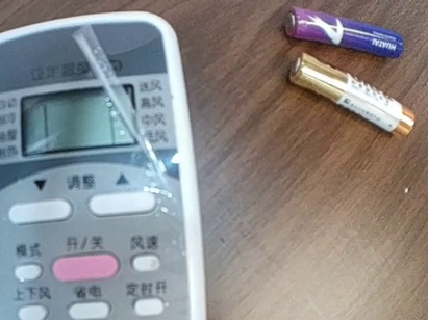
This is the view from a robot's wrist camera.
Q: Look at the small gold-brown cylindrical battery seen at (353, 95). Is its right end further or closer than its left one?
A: Further.
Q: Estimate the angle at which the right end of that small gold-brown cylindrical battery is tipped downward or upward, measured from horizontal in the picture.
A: 29° down.
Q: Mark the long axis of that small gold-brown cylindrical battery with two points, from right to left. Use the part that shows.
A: (411, 130) and (292, 65)
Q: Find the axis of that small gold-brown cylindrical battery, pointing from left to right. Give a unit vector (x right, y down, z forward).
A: (0.94, 0.33, 0.11)
